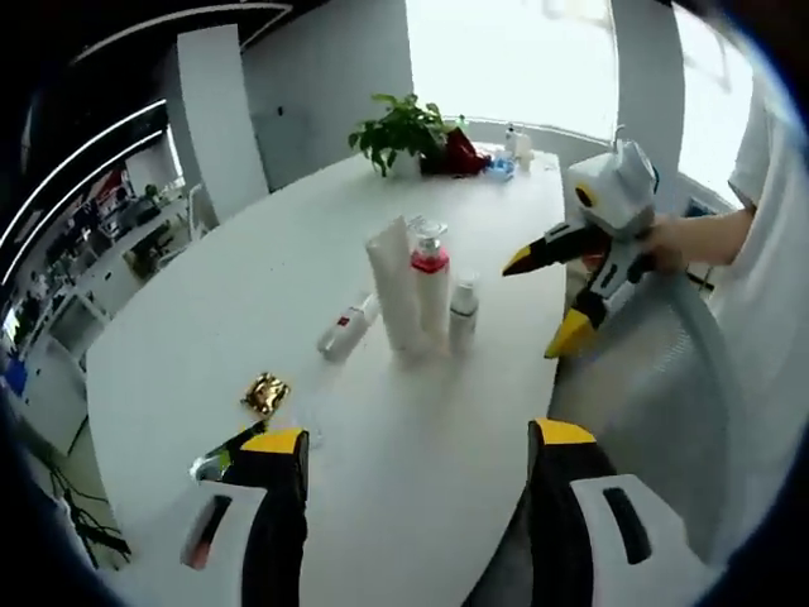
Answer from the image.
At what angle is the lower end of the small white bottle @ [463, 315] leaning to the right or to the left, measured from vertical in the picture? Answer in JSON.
{"direction": "left", "degrees": 5}
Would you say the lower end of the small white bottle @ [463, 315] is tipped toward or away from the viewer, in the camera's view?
away
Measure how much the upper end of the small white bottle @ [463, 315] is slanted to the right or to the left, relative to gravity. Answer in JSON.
{"direction": "none", "degrees": 0}
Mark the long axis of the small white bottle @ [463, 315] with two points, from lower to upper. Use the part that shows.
[459, 355] and [466, 275]
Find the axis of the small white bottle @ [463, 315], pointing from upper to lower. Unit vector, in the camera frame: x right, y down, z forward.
[0.07, 0.78, 0.62]
